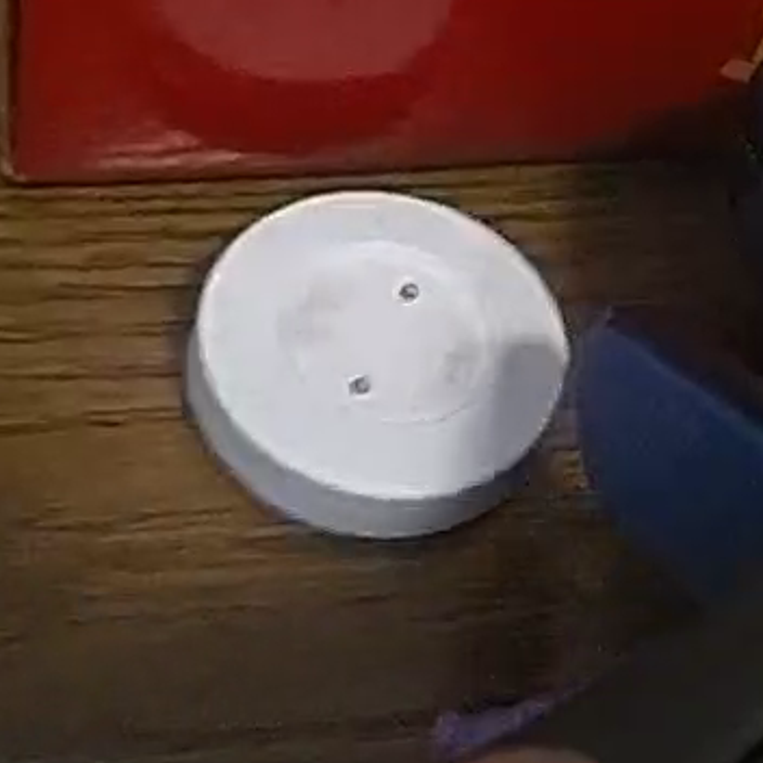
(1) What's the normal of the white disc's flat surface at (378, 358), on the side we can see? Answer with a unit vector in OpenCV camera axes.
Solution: (0.20, -0.55, -0.81)
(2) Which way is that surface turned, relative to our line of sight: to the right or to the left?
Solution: To the right.
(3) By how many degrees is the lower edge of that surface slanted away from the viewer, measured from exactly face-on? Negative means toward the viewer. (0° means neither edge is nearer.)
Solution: -35
